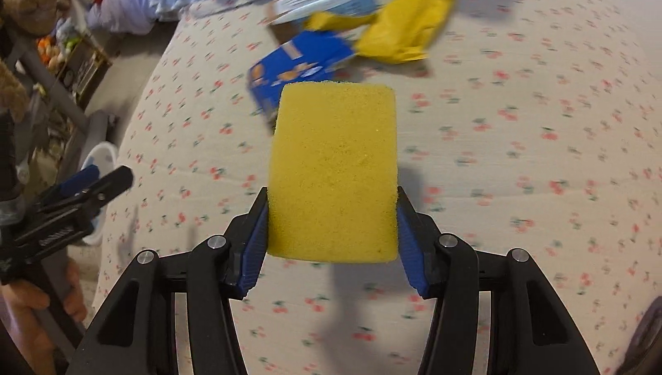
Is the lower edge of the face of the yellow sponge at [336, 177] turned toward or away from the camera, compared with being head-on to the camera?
Toward the camera
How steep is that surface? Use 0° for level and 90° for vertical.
12 degrees
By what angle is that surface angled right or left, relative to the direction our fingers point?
Left by 4 degrees
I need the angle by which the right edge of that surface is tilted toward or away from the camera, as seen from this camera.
Toward the camera by 2 degrees
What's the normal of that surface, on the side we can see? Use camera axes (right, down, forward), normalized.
[-0.06, -0.13, -0.99]
